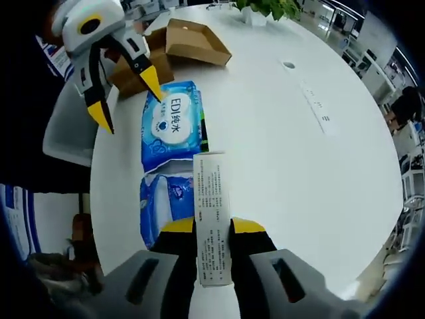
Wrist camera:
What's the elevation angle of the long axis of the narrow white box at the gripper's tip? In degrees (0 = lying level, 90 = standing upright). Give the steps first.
Ends: upper x=209, y=152; lower x=215, y=285
Axis, lower to upper (right, down, forward): [-0.04, -0.95, 0.32]
Up: [-0.07, -0.32, -0.94]
Result: 0 deg

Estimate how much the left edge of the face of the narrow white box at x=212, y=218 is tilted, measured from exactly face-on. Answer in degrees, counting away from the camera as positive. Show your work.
Normal (right, down, forward): [-0.06, -0.32, -0.95]
Result: 4

